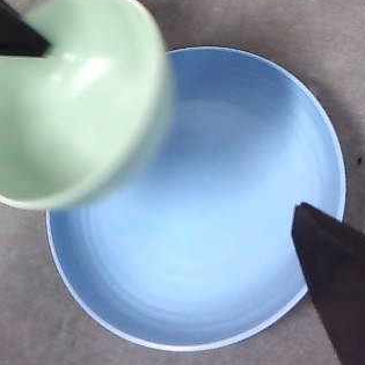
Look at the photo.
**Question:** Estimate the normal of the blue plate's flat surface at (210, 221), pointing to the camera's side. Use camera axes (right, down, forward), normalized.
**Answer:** (-0.30, -0.34, -0.89)

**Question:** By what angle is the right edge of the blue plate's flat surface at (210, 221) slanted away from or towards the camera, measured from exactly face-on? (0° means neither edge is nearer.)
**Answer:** 16 degrees towards

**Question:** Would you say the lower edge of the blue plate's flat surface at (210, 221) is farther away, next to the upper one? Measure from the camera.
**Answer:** Nope

